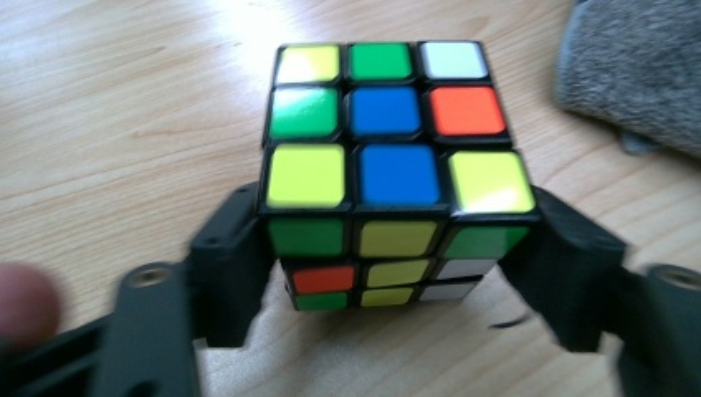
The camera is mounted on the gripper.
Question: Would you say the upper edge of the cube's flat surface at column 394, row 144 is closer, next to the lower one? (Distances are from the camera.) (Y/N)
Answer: N

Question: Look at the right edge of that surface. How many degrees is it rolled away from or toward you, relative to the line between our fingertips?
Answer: 2° away.

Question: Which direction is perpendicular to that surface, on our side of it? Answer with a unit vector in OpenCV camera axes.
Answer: x=0.04, y=-0.51, z=-0.86

